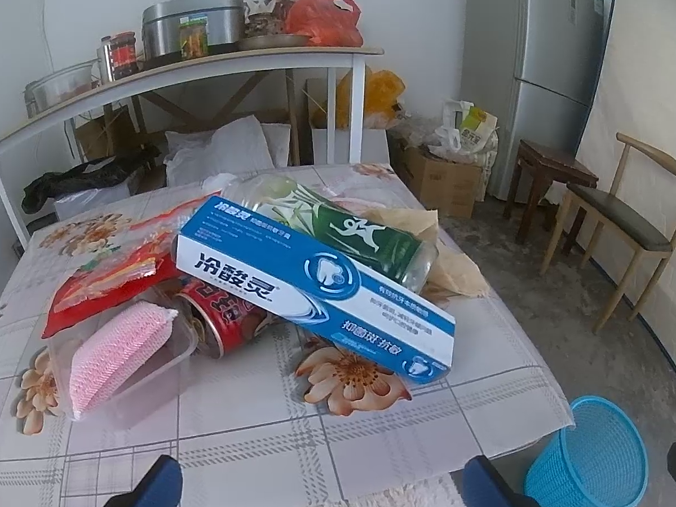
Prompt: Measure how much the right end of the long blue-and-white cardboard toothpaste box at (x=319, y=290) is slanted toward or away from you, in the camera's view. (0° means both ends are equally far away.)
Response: 5 degrees away

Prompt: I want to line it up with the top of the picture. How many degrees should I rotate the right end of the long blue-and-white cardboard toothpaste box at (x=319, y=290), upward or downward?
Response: turn it 26 degrees up

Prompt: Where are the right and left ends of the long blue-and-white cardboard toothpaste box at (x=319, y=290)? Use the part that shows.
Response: (x=454, y=362) and (x=181, y=226)

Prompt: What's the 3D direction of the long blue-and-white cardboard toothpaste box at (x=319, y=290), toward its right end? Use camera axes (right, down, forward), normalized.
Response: [0.89, 0.46, 0.06]

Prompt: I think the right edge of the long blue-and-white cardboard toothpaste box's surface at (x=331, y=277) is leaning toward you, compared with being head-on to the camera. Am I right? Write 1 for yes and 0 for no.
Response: 0

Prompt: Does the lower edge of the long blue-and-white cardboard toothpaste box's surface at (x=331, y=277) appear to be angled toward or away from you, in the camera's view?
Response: toward

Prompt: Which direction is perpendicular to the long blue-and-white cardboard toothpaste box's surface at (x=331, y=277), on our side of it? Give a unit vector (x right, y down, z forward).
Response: [0.38, -0.62, -0.68]

